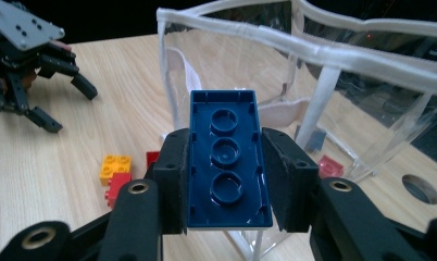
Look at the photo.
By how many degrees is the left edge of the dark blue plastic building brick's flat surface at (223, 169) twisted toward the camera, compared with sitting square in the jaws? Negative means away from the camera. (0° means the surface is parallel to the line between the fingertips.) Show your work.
Normal (right, down, forward): [0.06, -0.49, -0.87]
Line between the fingertips: [1.00, 0.01, 0.06]
Result: 0
